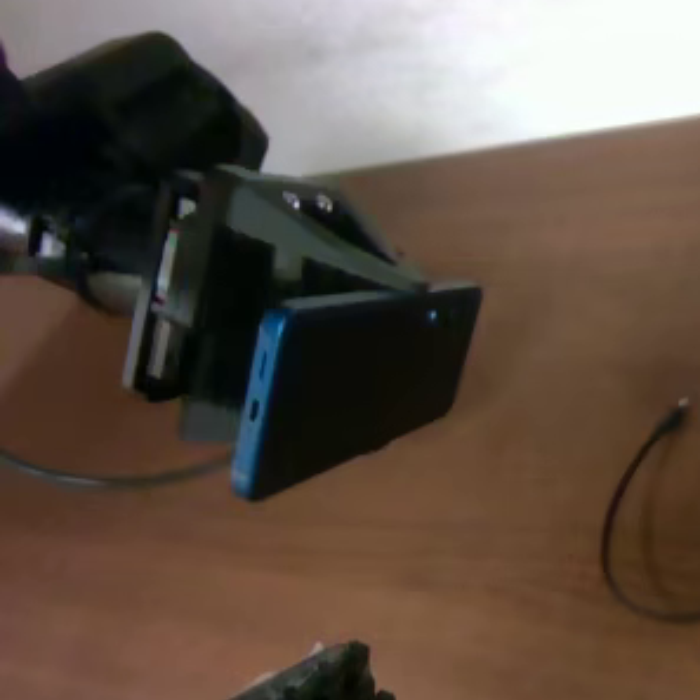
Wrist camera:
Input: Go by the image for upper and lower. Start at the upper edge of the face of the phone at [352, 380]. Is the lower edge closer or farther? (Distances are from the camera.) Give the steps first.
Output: Normal (right, down, forward): (0.81, 0.28, -0.52)
Result: Farther
